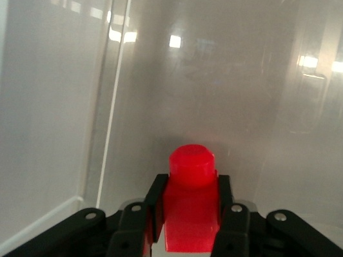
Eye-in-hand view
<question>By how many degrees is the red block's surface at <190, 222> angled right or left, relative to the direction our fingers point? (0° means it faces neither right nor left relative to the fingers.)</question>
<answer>5 deg left</answer>
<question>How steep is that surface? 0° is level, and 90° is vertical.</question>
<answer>2 deg</answer>
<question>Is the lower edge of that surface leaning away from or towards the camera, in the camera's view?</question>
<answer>Away</answer>
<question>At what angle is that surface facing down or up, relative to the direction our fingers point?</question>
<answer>0 deg</answer>
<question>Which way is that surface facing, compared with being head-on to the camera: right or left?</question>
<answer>Left</answer>
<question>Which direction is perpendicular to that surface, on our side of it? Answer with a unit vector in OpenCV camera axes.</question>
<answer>(-0.22, 0.18, -0.96)</answer>
